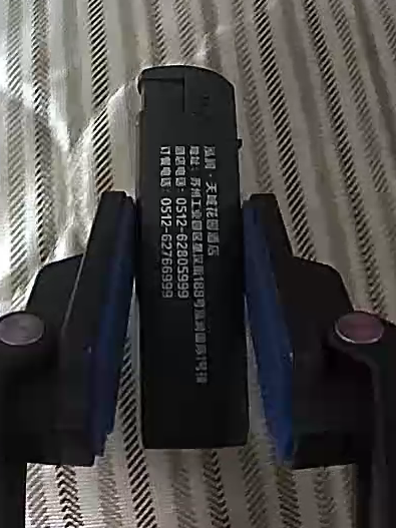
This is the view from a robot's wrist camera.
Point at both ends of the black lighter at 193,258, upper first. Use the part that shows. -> 193,65 and 192,449
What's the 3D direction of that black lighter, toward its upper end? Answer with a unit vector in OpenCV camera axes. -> x=0.00, y=-0.99, z=0.15
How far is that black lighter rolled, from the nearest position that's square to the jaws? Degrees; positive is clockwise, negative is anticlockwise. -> 1
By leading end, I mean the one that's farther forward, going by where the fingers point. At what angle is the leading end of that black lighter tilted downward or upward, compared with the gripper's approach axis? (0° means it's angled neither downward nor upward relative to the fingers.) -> 46 deg upward.
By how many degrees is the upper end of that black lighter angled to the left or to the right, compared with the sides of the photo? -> 0 deg.
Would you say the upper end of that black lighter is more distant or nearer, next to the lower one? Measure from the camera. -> More distant.
